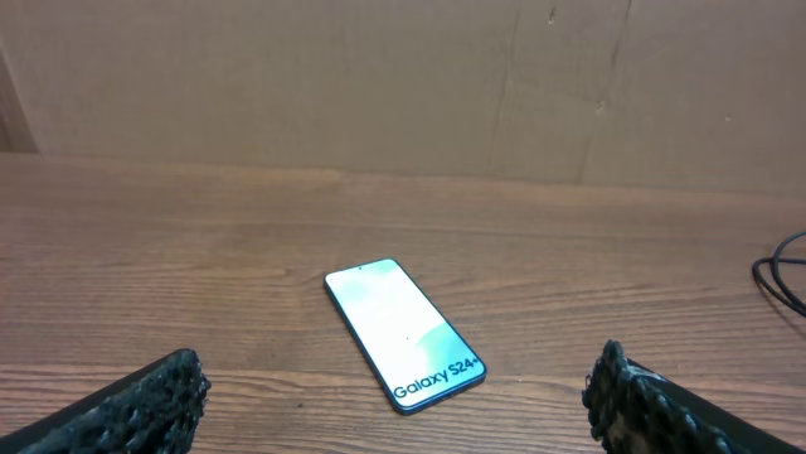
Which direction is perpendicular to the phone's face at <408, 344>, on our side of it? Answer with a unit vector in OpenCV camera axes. x=0.08, y=-0.84, z=-0.54
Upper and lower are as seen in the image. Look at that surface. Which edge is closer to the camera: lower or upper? lower
